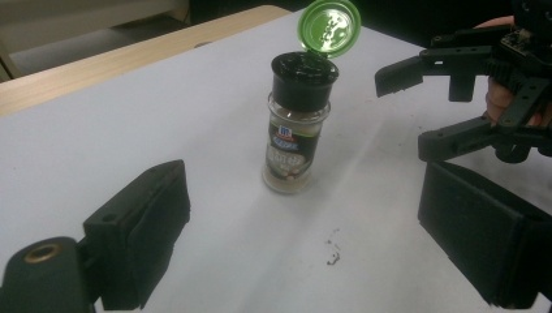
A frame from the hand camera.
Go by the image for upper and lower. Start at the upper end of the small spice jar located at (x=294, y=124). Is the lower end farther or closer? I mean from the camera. Farther
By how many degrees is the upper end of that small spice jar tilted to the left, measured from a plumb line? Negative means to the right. 1
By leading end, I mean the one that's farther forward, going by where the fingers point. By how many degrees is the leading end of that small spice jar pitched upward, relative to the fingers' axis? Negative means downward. -65
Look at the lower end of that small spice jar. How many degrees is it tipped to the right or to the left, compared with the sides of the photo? 11 degrees left
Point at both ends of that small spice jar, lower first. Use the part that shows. (x=281, y=192) and (x=307, y=52)
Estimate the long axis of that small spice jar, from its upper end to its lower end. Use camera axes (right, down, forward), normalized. (-0.11, 0.72, 0.69)
